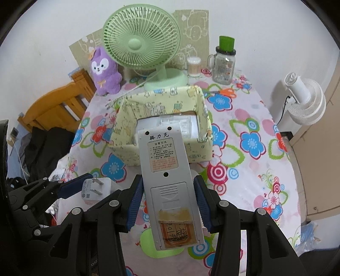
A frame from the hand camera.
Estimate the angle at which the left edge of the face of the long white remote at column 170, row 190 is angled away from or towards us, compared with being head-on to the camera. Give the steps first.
Normal (right, down, forward): [-0.08, -0.40, -0.91]
Result: away by 5 deg
